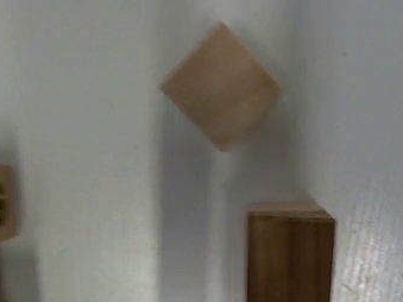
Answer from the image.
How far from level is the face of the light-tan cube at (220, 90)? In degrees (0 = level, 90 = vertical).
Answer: 1 deg
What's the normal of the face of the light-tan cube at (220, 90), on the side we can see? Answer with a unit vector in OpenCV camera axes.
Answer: (-0.10, -0.01, -0.99)
